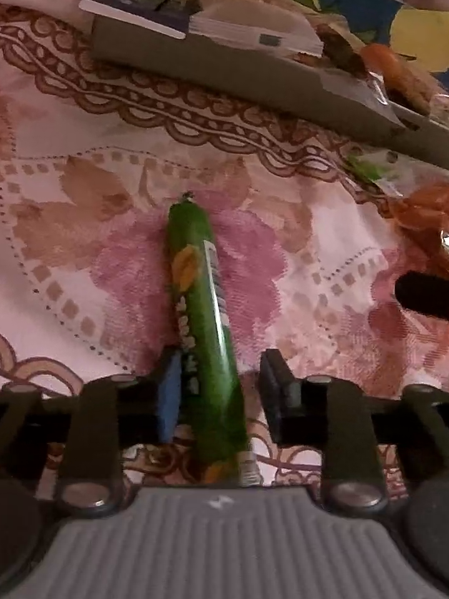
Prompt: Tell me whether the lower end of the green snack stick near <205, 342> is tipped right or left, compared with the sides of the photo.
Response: Right.

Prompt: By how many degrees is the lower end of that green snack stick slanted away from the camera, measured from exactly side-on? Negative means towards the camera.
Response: -32

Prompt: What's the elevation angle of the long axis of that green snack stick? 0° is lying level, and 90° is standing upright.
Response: 5 degrees.

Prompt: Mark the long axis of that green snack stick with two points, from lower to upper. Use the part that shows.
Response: <228, 488> and <184, 194>

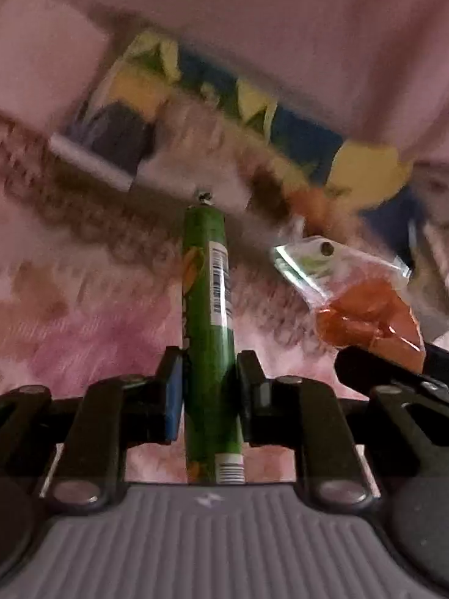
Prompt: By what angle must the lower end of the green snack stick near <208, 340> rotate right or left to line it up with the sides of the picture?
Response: Turn it 3 degrees left.

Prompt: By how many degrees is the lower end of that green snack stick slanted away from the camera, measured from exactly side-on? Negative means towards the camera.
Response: -27

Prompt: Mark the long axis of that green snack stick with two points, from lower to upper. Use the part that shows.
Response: <216, 484> and <201, 194>

